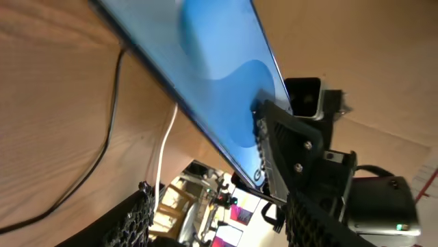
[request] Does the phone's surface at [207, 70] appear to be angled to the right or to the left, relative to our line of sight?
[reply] right
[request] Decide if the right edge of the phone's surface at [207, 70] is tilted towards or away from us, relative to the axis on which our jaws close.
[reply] away
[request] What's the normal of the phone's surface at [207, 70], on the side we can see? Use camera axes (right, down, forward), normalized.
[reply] [0.75, 0.17, -0.64]
